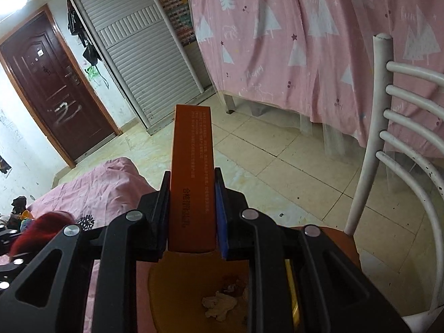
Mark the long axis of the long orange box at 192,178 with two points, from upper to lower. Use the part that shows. 191,104 and 194,251
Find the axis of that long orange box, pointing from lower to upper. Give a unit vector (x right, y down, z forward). (-0.09, -0.90, 0.43)
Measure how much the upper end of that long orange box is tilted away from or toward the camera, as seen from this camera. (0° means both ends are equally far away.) 26° away.
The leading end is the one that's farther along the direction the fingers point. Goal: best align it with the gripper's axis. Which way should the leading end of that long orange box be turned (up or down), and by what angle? Turn it 38° down.
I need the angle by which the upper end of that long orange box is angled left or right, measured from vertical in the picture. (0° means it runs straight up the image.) 1° left.
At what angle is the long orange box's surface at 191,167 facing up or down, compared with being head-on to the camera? 26° up.
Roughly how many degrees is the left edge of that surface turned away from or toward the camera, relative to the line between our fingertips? 4° toward.
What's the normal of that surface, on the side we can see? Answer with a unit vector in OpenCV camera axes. (0.20, -0.44, -0.87)
